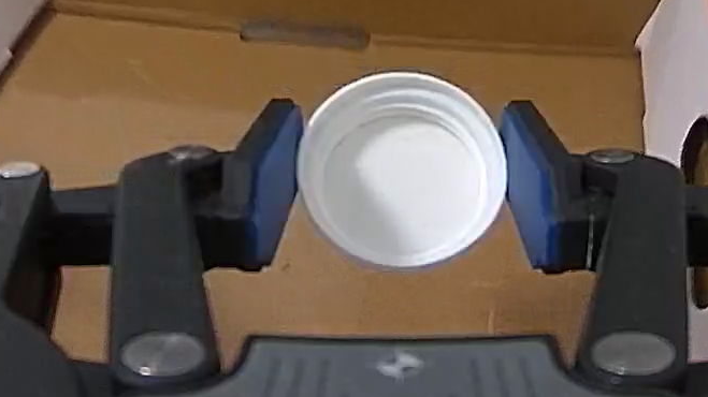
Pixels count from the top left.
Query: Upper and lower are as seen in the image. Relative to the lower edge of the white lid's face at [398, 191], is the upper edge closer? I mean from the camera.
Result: nope
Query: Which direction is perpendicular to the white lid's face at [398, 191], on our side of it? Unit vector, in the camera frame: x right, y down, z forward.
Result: (-0.04, -0.31, -0.95)
